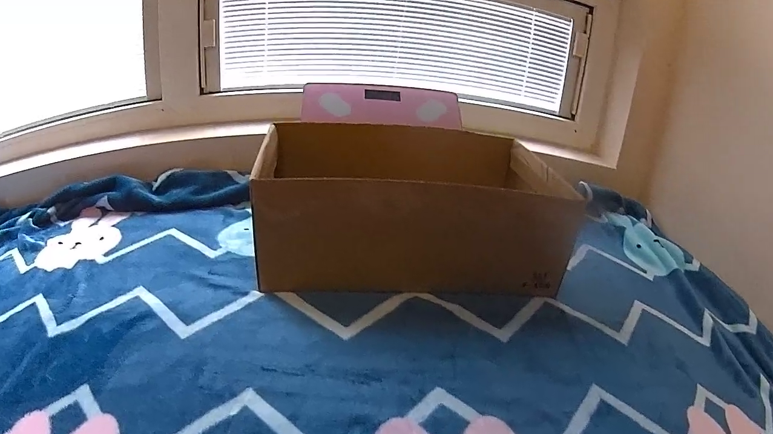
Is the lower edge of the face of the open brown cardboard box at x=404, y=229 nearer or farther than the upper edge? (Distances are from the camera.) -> farther
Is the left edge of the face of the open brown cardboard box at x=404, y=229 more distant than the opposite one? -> no
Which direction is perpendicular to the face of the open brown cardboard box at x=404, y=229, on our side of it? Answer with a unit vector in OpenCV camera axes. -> x=0.13, y=0.45, z=-0.88
